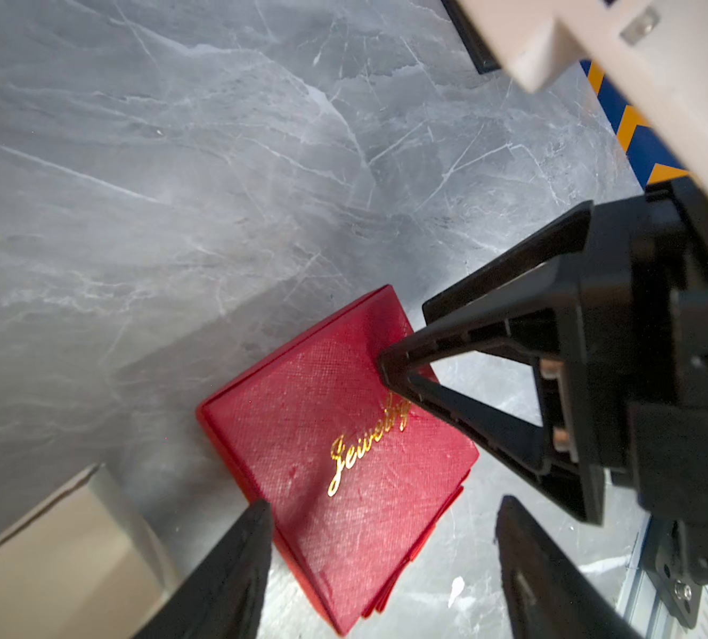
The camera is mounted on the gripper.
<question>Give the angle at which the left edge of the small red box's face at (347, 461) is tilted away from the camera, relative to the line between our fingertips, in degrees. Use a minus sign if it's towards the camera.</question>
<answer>-32</answer>
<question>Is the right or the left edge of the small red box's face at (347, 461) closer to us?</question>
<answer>the left edge</answer>
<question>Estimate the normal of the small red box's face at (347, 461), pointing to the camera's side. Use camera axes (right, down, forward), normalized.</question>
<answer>[0.44, -0.18, -0.88]</answer>
